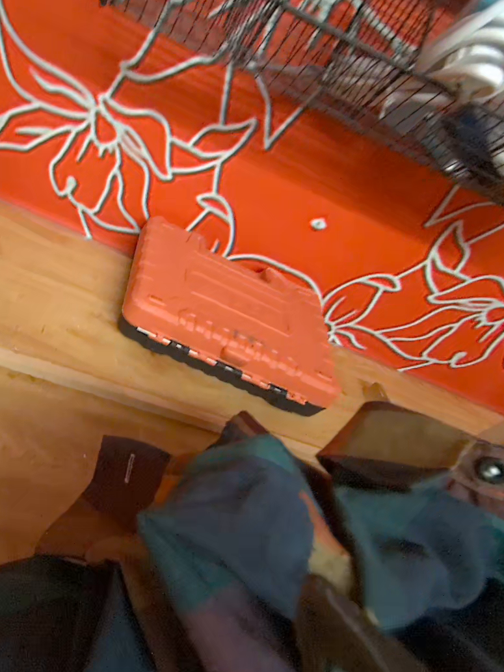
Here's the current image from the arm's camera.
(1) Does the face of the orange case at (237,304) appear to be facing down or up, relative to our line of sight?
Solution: up
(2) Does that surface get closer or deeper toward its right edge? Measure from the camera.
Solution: deeper
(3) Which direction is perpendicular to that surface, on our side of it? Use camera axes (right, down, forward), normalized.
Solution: x=0.56, y=-0.64, z=-0.53
